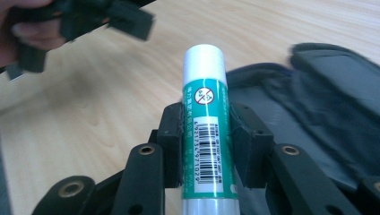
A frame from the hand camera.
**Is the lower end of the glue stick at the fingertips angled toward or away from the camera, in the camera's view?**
Toward.

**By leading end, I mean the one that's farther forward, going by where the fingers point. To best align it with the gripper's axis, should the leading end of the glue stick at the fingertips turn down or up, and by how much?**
Turn it 43° down.

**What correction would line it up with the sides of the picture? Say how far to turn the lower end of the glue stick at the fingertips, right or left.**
Turn it 3° left.

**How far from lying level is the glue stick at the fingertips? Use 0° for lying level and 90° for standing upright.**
9°.

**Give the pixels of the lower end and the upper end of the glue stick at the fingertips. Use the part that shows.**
(211, 214) and (203, 44)

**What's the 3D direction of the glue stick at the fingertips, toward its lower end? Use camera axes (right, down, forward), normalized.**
[0.00, 0.87, -0.49]

